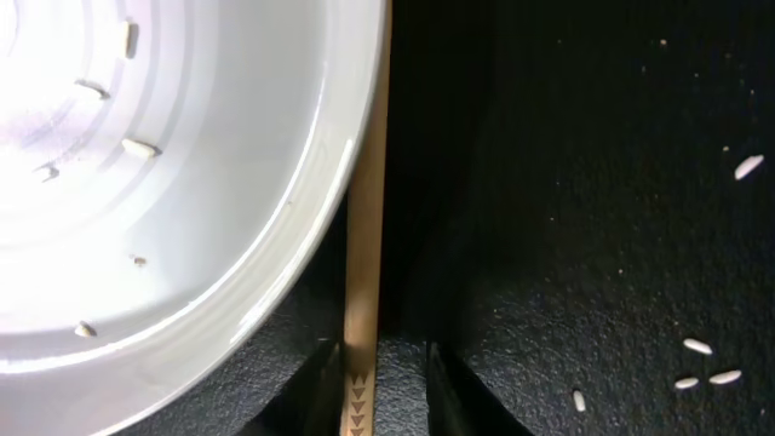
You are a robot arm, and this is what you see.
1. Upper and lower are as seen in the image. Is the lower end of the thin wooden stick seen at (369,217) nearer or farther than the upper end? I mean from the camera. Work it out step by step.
Ends: lower (350,435); upper (388,0)
Axis, upper to lower (right, down, forward): x=-0.09, y=0.98, z=0.15
Result: farther
